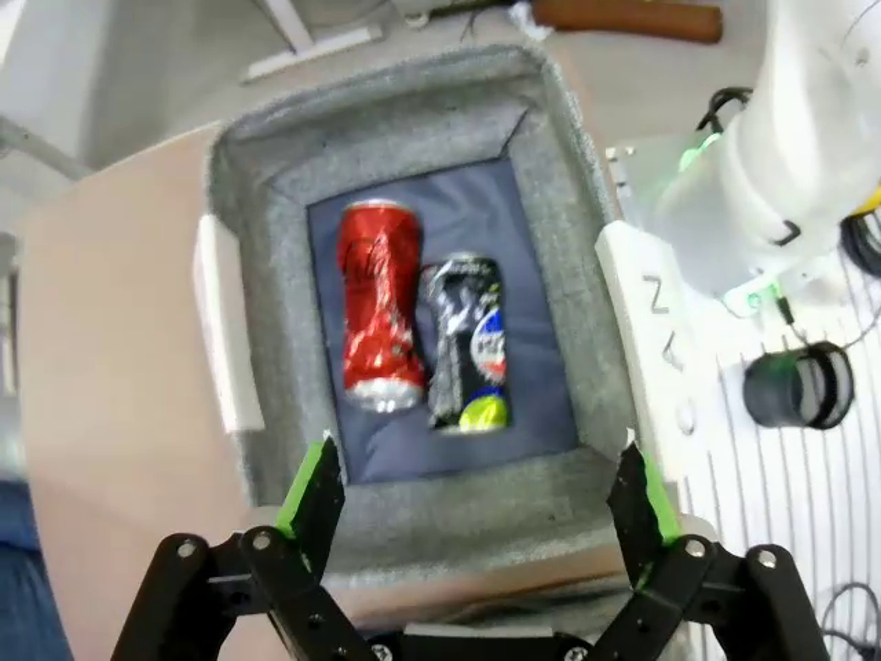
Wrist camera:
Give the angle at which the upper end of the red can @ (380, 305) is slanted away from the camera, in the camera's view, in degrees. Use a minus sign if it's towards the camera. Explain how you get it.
Ends: upper (378, 199); lower (384, 411)
Axis, lower to upper (right, down, forward): [-0.06, -0.98, 0.20]
Result: 15
